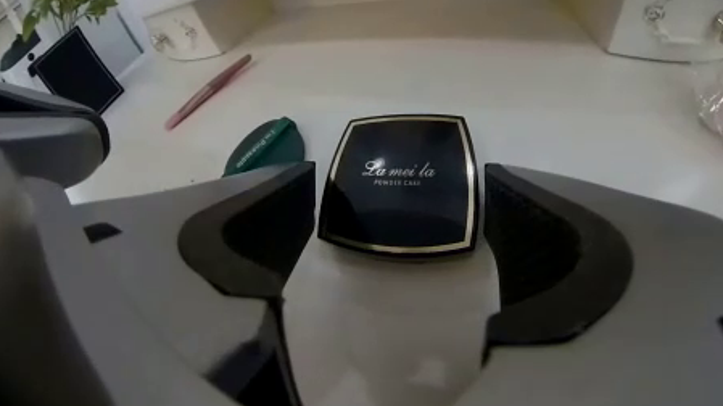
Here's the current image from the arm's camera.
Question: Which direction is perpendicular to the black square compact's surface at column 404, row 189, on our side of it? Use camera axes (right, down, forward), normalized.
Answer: [-0.30, -0.31, -0.90]

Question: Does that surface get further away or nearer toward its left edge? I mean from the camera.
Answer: Further away.

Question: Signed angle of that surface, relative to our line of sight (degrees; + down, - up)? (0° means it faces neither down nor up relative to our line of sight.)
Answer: -21

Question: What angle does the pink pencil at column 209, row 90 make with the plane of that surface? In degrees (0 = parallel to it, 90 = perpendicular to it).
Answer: 2°.

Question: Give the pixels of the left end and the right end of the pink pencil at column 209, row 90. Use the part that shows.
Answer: column 166, row 129 and column 252, row 55

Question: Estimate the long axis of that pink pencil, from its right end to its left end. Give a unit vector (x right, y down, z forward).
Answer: [-0.61, 0.79, -0.03]

